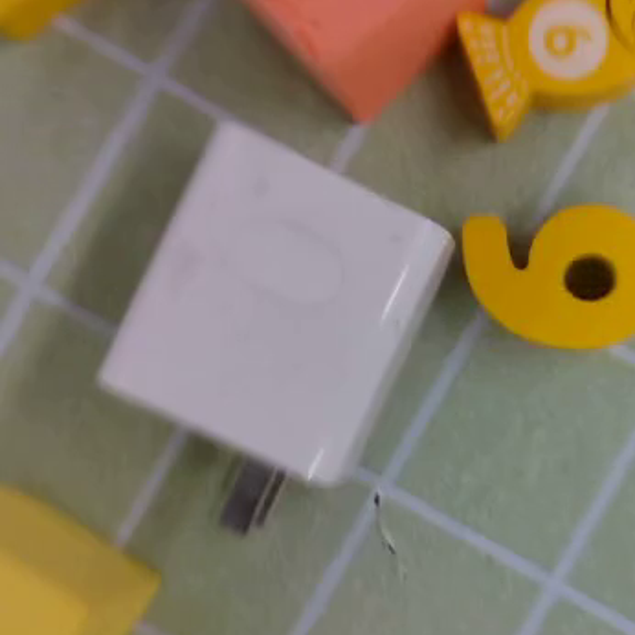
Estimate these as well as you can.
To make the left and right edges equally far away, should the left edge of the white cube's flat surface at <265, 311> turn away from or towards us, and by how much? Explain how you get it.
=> Normal (right, down, forward): [-0.13, -0.10, -0.99]
Result: Turn it 10 degrees towards us
